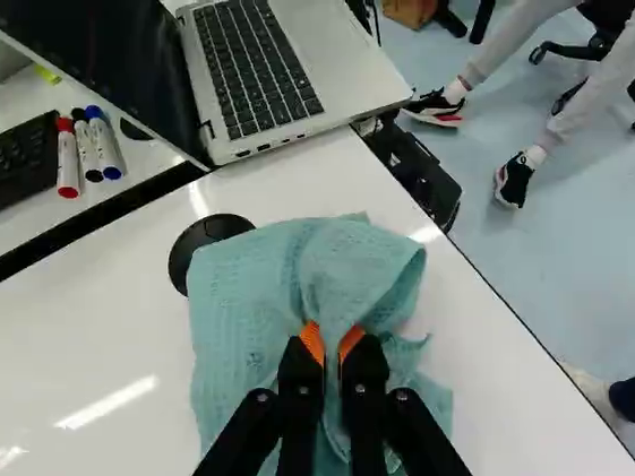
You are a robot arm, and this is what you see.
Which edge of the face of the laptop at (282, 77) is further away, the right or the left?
left

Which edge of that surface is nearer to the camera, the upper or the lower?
lower

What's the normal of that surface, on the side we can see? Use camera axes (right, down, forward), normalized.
[-0.10, -0.50, -0.86]

